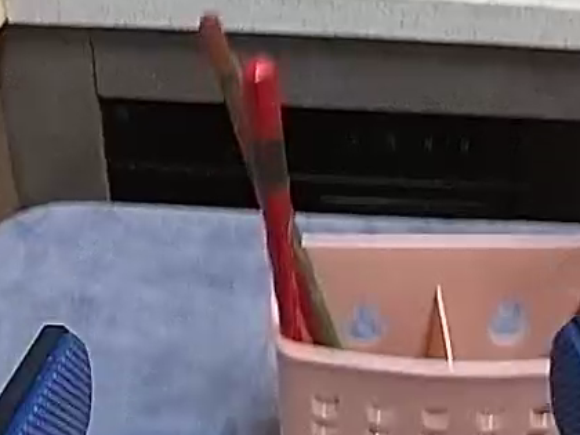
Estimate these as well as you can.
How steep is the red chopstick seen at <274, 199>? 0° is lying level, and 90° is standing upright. 82°
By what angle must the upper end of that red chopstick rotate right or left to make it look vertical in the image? Turn it right by 7°
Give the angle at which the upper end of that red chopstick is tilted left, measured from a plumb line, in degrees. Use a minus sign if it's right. 5
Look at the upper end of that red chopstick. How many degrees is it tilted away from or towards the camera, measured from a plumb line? Towards by 6°
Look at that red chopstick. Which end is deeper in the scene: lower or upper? Lower
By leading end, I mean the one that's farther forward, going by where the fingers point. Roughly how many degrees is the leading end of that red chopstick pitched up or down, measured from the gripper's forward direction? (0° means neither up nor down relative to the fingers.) Down by 68°
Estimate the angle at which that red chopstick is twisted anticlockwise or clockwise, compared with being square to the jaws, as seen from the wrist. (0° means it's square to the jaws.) Anticlockwise by 5°
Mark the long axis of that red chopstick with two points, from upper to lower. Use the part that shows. <256, 55> and <293, 343>
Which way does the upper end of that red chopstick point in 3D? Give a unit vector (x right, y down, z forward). x=-0.08, y=-0.70, z=-0.71
